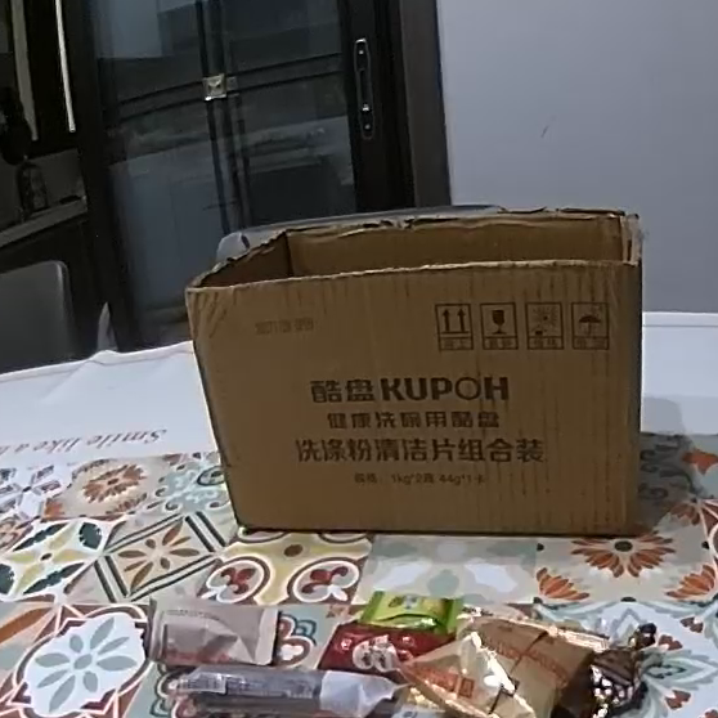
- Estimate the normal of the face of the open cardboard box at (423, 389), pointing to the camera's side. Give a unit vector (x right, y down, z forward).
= [-0.30, 0.37, -0.88]
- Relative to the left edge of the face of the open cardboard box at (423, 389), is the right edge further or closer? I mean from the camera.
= closer
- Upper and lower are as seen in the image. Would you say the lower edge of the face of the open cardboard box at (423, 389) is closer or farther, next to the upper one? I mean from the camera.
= farther
